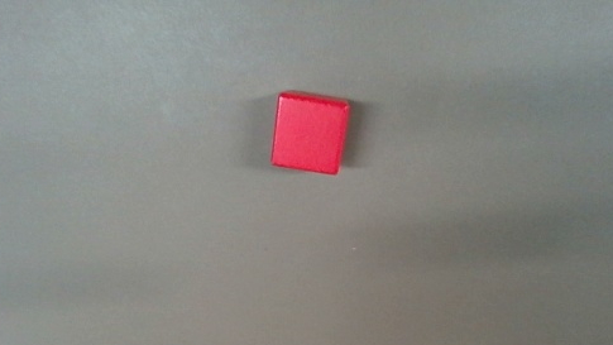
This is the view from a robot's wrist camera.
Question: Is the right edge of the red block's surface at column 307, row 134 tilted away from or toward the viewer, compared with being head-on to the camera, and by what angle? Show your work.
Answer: Normal (right, down, forward): [-0.06, 0.14, -0.99]
Result: 4 degrees toward

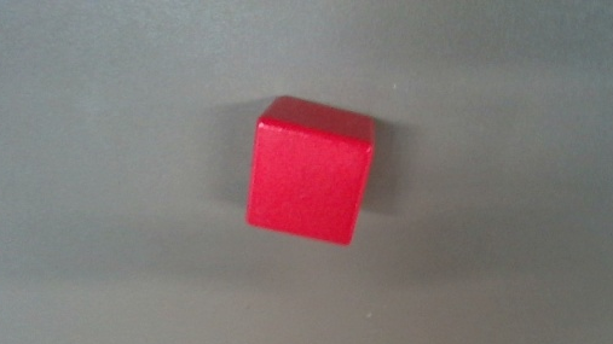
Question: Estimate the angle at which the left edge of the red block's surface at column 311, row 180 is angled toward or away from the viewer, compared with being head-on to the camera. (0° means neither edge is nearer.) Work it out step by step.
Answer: Normal (right, down, forward): [-0.12, 0.28, -0.95]
Result: 7 degrees away

